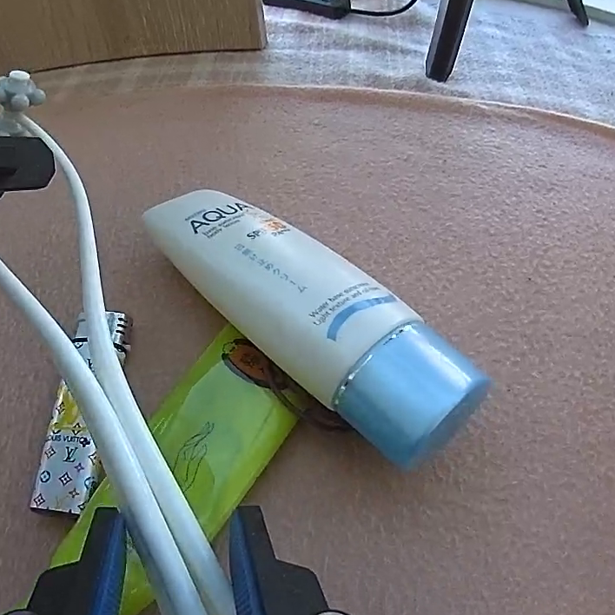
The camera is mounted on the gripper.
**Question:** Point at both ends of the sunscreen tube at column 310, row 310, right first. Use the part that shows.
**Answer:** column 453, row 436 and column 158, row 193

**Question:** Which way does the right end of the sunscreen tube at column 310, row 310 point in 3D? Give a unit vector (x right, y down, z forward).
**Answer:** (0.67, 0.54, -0.51)

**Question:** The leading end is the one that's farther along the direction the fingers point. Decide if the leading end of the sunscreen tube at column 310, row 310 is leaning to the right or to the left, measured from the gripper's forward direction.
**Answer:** left

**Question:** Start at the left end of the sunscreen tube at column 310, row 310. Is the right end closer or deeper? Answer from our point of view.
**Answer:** closer

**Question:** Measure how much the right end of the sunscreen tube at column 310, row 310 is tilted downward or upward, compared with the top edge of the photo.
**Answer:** down by 39 degrees

